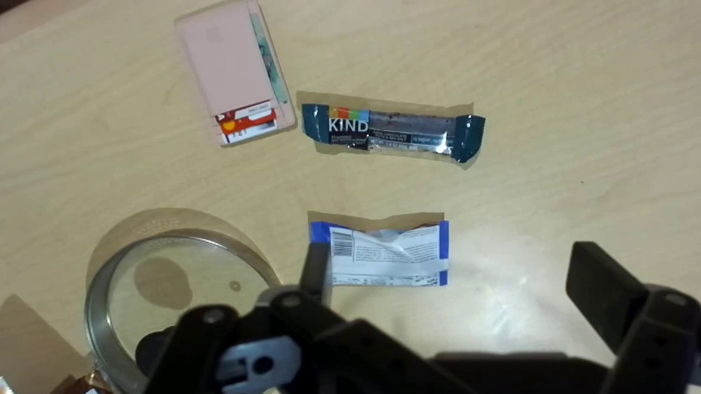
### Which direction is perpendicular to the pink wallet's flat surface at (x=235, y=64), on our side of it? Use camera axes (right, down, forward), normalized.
(-0.11, 0.20, -0.97)

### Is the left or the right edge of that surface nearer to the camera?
Right.

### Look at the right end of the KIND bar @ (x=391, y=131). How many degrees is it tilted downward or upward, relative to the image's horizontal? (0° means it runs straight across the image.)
6 degrees down.

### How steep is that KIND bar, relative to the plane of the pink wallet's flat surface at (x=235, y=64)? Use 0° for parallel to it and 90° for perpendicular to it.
4 degrees.

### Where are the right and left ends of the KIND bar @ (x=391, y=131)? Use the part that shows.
(x=482, y=140) and (x=301, y=122)

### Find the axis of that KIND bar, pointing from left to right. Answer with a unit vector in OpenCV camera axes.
(1.00, 0.09, -0.03)

